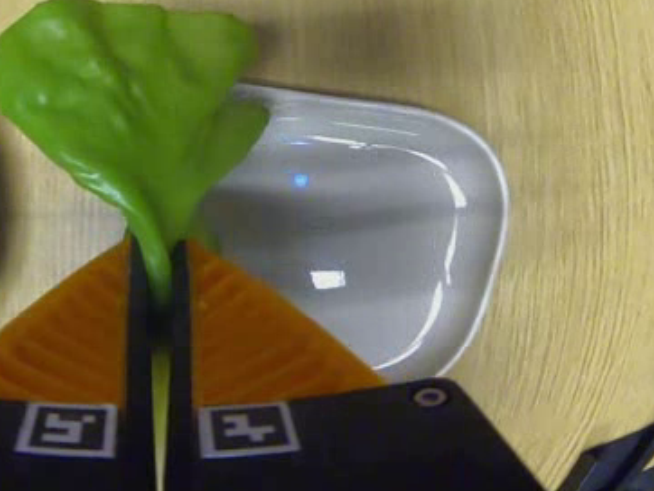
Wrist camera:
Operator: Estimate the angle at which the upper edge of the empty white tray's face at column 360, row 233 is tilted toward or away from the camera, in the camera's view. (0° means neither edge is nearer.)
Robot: 11° toward the camera
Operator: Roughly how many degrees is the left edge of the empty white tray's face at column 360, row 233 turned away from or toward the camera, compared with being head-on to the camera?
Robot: 8° toward the camera
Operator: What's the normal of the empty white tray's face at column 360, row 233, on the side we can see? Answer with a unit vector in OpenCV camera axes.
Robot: [0.08, 0.21, -0.98]
